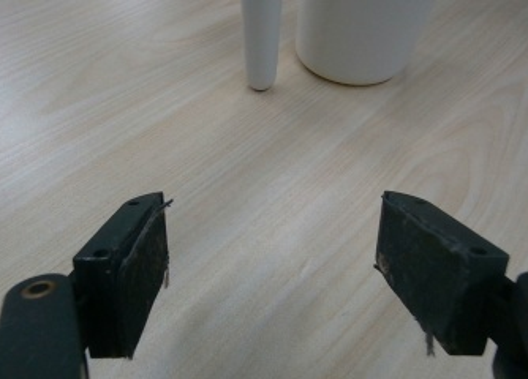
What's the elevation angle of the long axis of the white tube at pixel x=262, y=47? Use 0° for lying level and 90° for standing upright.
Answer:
84°.
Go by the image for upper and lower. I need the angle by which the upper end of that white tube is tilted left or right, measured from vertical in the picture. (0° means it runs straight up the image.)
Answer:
Left by 2°.
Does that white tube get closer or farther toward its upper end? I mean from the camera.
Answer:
Closer.
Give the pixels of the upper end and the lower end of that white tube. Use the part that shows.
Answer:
x=260, y=0 and x=263, y=90
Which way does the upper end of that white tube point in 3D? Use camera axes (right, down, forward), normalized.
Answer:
x=-0.02, y=-0.54, z=-0.84
